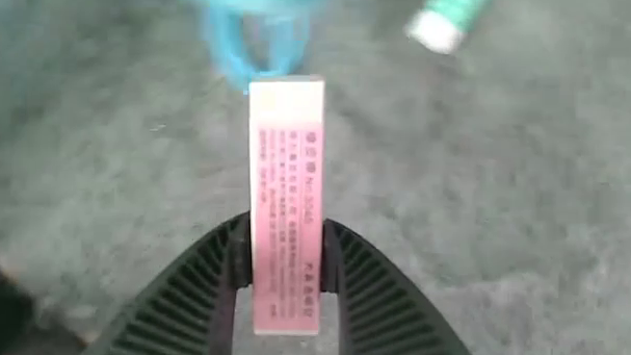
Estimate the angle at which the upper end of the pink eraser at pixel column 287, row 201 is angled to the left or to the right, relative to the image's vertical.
0 degrees
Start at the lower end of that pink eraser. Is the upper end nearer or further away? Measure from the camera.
nearer
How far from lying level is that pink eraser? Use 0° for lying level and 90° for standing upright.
5 degrees
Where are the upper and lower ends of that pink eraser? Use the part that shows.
column 287, row 75 and column 287, row 335
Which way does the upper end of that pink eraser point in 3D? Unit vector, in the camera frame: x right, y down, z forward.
x=0.01, y=-0.97, z=-0.25
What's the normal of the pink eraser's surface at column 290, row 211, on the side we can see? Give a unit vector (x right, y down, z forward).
x=0.08, y=0.25, z=-0.97
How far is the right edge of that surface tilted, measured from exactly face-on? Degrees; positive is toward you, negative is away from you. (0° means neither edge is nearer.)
-1
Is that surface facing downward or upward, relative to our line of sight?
down
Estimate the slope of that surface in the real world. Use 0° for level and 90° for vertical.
4 degrees
